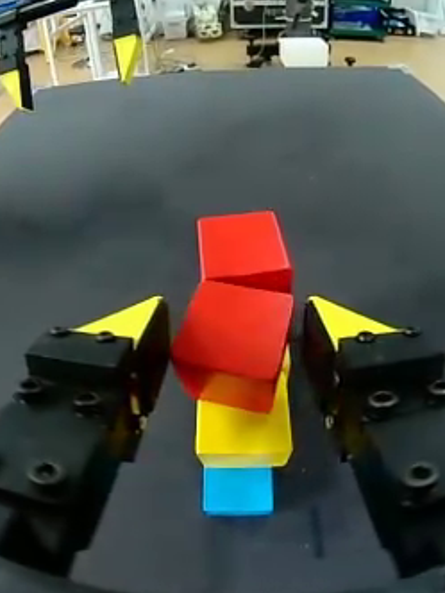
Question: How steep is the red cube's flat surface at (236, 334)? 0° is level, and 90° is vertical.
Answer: 2 degrees

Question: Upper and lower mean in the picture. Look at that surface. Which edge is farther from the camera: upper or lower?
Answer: Upper

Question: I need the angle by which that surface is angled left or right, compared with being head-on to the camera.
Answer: 2 degrees left

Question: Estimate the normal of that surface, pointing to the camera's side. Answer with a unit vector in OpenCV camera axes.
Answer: x=-0.06, y=-0.63, z=-0.78

